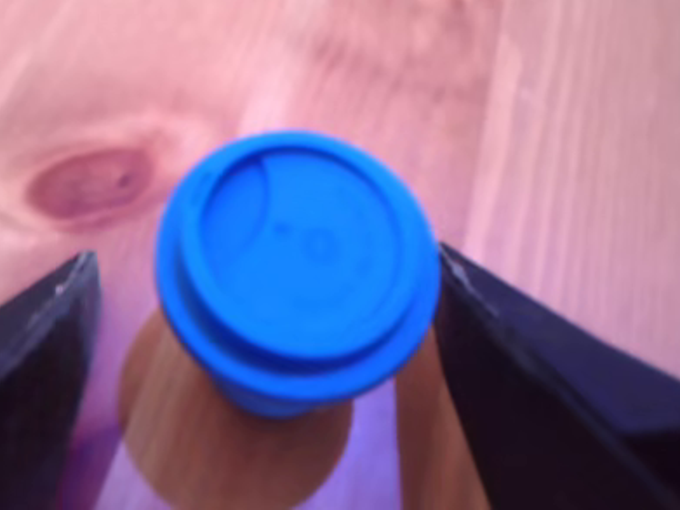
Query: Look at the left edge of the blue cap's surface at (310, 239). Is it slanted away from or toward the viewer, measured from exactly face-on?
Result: toward
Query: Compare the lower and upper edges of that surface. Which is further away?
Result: upper
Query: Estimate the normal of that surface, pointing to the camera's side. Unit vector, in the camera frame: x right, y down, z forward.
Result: [0.17, -0.39, -0.91]
